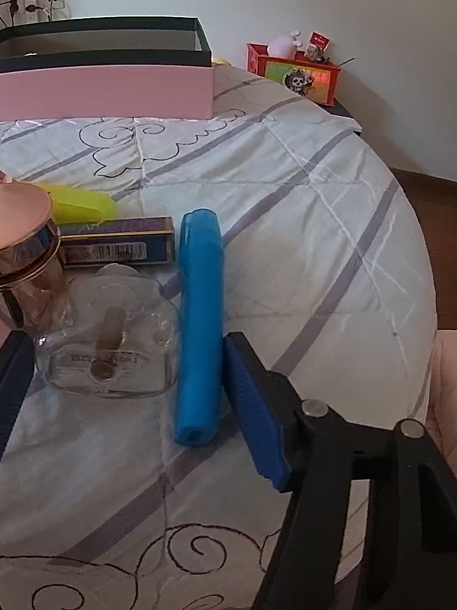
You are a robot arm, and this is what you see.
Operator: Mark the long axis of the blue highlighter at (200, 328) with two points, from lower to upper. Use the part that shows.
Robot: (195, 446) and (200, 209)
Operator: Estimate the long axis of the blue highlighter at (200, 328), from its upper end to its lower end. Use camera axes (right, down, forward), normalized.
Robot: (0.05, 0.77, -0.64)
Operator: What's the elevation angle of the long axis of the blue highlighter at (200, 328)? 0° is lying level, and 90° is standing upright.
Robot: 1 degree
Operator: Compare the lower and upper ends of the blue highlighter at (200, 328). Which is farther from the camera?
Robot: the upper end
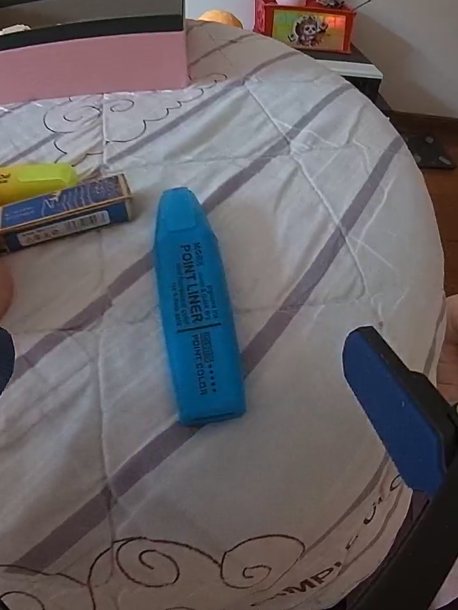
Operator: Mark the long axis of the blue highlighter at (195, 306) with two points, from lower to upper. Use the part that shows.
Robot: (215, 423) and (175, 188)
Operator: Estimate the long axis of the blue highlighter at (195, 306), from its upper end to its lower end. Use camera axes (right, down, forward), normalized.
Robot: (0.19, 0.84, -0.50)
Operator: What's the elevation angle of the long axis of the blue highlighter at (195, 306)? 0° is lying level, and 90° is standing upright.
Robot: 3 degrees
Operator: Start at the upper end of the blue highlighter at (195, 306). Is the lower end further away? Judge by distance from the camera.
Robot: no
